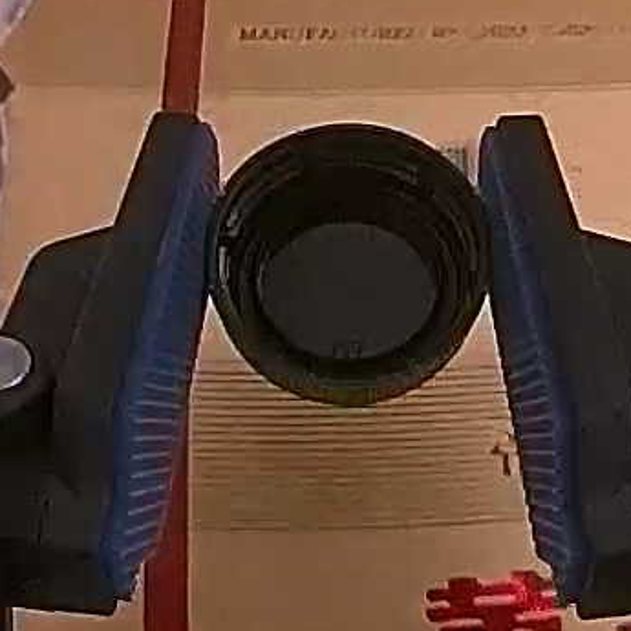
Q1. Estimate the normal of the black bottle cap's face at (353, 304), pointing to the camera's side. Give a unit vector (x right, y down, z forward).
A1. (-0.05, -0.21, -0.98)

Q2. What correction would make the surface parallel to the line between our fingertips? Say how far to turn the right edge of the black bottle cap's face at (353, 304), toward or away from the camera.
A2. Turn it away from the camera by 2°.

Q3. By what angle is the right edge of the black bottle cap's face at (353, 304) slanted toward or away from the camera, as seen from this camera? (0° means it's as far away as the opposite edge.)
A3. Toward by 1°.

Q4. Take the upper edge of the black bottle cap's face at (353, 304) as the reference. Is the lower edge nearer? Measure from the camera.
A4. Yep.

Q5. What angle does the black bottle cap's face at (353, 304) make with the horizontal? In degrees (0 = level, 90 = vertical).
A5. 11°.

